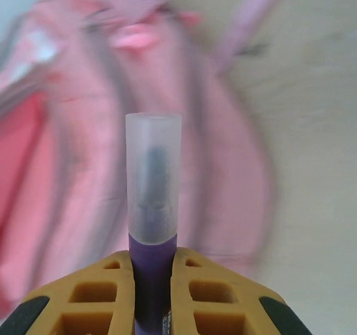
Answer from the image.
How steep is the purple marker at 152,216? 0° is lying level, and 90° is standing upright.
16 deg
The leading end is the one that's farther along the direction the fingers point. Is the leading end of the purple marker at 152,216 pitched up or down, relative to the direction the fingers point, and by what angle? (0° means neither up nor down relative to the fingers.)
73 deg up
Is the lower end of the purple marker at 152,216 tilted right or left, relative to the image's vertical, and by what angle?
1 deg right
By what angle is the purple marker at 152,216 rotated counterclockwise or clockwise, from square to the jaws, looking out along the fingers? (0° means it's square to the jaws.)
1 deg counterclockwise
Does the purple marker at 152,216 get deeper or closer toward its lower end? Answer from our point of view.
deeper
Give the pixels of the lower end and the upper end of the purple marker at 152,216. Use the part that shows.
154,334 and 150,113
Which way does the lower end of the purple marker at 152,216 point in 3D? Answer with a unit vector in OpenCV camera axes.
(0.00, 0.98, 0.18)
